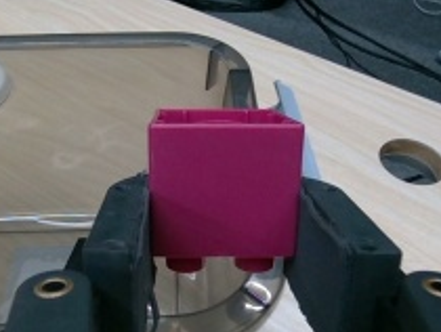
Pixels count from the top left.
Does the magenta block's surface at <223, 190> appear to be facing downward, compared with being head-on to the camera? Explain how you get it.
Normal (right, down, forward): x=0.09, y=0.18, z=-0.98
Result: yes
